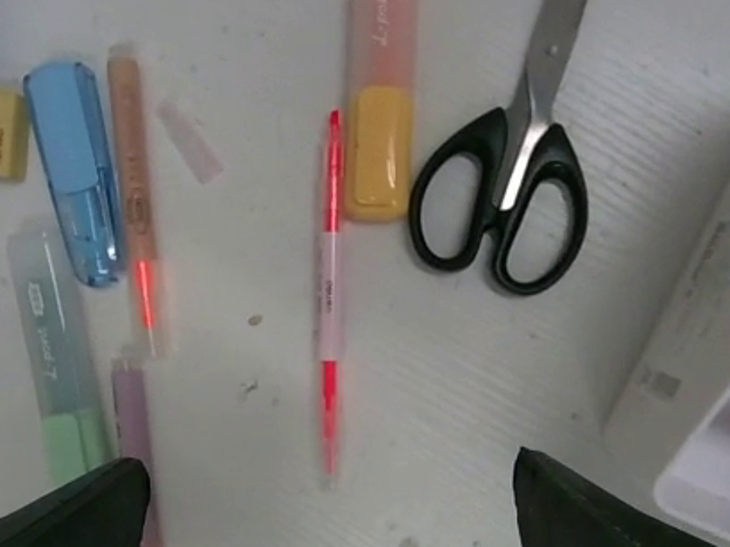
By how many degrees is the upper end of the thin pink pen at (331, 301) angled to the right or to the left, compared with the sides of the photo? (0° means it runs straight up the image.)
1° to the right
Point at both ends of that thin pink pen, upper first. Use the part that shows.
(333, 111) and (328, 481)
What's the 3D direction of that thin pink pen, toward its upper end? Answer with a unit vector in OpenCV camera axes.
(0.02, -1.00, 0.01)
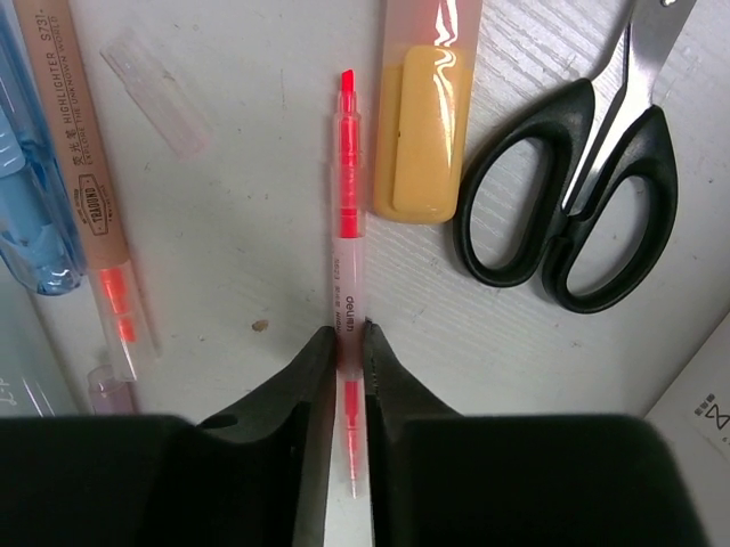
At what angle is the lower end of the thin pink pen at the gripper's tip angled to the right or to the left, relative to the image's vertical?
1° to the right
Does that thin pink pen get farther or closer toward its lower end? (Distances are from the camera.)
Farther
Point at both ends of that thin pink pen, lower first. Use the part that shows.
(353, 496) and (346, 71)
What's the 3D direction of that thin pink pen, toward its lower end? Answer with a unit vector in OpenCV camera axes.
(0.00, 0.94, 0.35)
